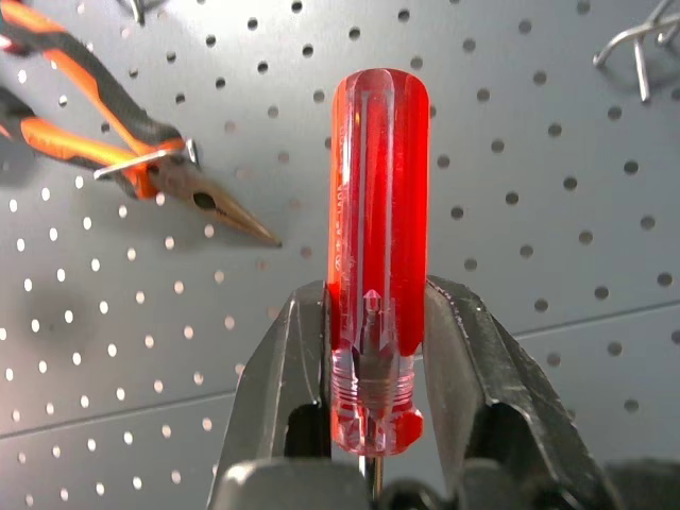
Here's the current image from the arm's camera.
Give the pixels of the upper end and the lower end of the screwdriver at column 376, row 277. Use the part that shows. column 381, row 69 and column 371, row 495
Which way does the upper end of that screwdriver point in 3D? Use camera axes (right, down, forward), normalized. [0.03, -1.00, 0.04]
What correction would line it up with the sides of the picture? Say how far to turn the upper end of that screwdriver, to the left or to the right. Turn it left by 1°.
